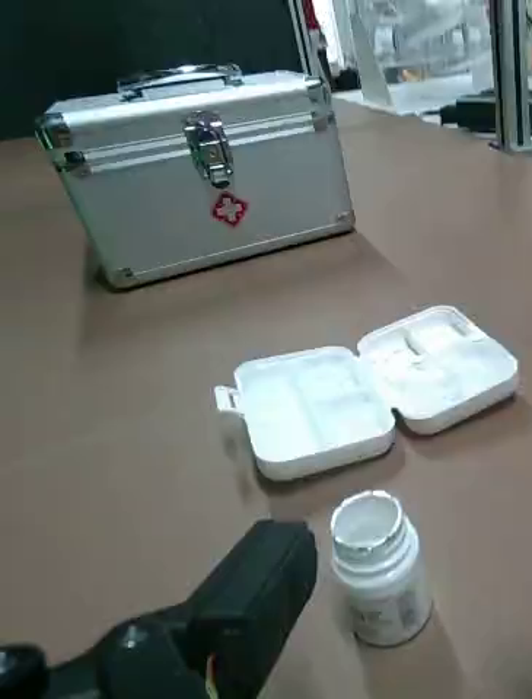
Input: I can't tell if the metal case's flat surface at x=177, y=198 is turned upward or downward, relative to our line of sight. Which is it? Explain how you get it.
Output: Normal (right, down, forward): (0.19, 0.43, -0.88)
Result: Down
